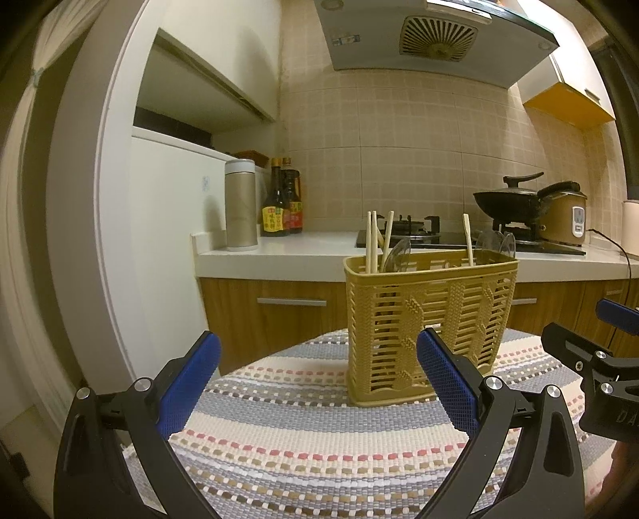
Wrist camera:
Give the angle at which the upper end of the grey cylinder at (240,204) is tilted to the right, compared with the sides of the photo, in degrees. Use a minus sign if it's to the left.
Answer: -2
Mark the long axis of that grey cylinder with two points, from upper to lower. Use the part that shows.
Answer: (240,159) and (242,250)
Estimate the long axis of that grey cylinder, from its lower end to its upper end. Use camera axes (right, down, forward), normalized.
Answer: (-0.02, -0.98, -0.18)
